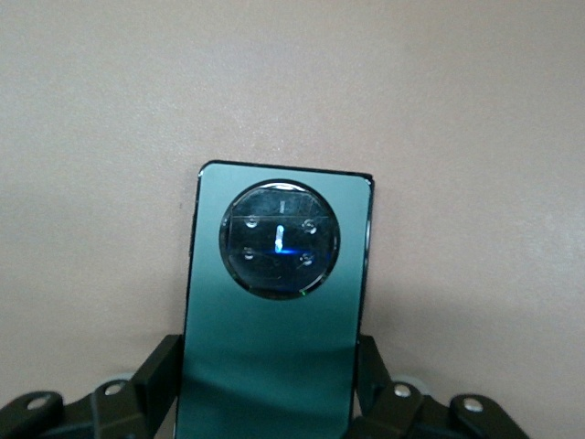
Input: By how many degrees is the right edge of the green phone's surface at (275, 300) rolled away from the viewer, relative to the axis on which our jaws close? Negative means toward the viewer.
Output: 0
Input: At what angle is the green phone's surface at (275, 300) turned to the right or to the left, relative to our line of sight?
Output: 3° left
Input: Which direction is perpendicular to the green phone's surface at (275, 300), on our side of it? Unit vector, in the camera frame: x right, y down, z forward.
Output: x=0.00, y=0.00, z=-1.00
